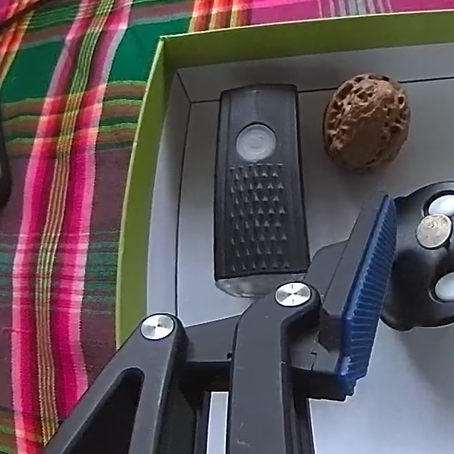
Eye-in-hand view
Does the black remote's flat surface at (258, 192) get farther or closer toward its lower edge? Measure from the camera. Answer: closer
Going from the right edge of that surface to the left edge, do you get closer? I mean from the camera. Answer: nope
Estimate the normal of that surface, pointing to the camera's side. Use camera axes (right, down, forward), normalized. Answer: [-0.27, -0.38, -0.88]
